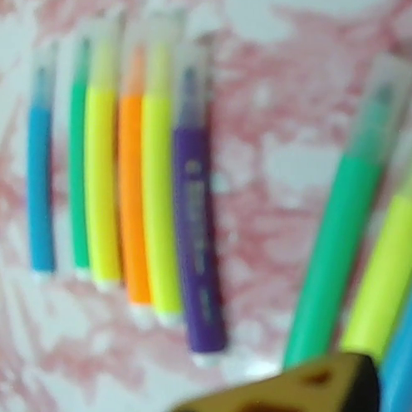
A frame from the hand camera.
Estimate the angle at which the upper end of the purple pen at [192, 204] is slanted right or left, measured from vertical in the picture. Left by 3 deg
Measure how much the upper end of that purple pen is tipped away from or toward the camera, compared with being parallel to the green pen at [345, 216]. Away by 14 deg
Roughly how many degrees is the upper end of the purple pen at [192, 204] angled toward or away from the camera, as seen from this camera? Away by 6 deg
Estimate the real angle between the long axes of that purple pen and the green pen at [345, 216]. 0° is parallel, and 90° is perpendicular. 24 deg
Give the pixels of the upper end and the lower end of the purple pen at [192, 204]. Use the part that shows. [192, 41] and [211, 364]
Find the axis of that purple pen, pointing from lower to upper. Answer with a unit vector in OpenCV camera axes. [-0.04, -1.00, 0.09]
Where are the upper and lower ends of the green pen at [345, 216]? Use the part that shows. [400, 57] and [299, 373]
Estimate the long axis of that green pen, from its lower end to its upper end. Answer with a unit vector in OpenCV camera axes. [0.31, -0.94, -0.14]
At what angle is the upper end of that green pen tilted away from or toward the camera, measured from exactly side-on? Toward by 5 deg
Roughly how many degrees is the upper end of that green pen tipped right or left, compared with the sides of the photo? Right by 18 deg
